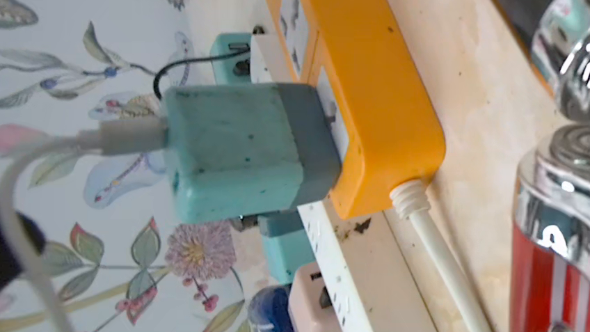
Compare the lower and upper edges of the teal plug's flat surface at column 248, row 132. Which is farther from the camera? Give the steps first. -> Normal (right, down, forward): [0.20, -0.49, -0.85]
Result: upper
